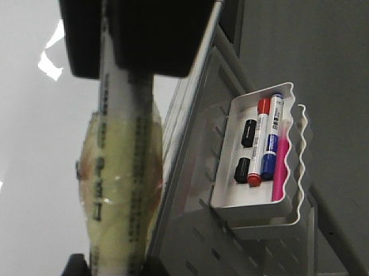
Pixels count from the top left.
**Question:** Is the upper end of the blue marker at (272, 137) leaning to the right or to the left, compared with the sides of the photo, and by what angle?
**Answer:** right by 7°

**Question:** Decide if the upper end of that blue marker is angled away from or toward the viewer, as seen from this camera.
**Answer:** away

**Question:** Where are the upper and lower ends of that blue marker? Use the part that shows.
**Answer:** (277, 93) and (266, 180)

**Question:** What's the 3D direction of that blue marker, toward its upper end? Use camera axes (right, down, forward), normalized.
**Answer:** x=0.20, y=-0.72, z=0.66

